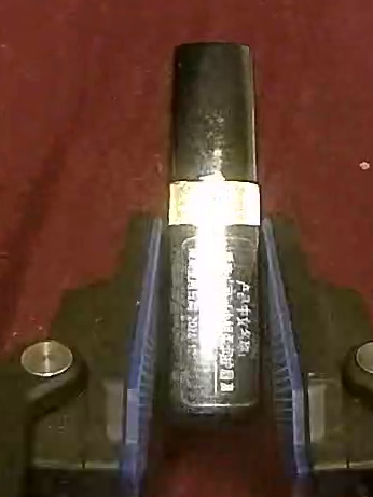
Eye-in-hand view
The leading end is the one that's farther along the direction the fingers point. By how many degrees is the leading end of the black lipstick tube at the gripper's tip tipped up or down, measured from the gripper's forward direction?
up by 42 degrees

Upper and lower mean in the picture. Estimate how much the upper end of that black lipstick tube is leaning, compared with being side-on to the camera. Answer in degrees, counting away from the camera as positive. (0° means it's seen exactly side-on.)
21

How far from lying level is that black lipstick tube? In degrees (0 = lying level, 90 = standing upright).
4 degrees

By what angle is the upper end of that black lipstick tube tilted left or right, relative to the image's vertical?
0 degrees

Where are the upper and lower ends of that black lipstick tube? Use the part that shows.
(213, 43) and (212, 421)

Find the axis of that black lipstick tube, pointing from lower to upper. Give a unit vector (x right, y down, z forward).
(0.02, -0.95, 0.31)

